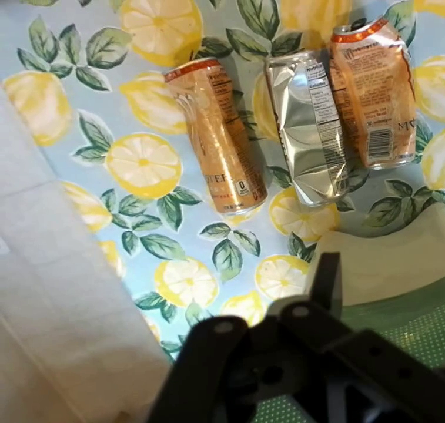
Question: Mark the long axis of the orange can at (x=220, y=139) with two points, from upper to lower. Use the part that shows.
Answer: (x=195, y=60) and (x=243, y=211)

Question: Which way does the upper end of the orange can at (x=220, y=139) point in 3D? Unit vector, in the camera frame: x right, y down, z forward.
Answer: [-0.29, -0.91, -0.31]

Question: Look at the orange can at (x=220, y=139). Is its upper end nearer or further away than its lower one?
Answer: Nearer

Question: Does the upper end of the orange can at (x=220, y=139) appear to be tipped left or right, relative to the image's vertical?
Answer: Left

